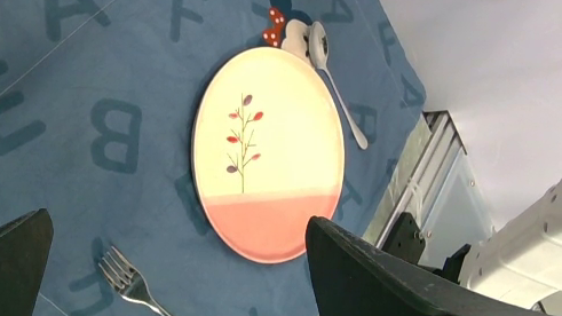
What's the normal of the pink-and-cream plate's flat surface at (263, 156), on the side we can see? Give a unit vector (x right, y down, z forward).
x=0.72, y=-0.03, z=-0.69
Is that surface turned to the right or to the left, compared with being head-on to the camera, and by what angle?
44 degrees right
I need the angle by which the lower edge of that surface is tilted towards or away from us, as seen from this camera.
3 degrees towards
